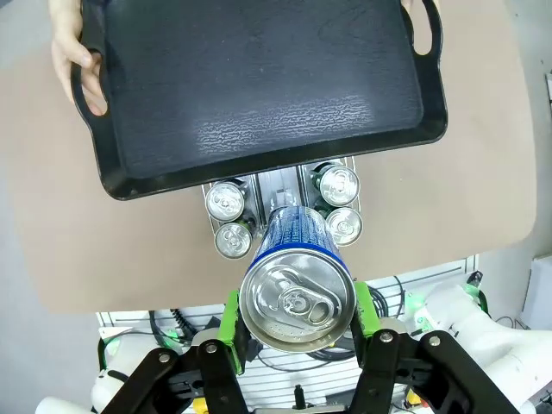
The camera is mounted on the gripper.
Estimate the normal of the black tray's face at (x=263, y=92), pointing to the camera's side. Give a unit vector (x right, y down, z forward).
[0.00, 0.24, -0.97]
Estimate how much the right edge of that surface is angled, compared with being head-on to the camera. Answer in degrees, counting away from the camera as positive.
-2
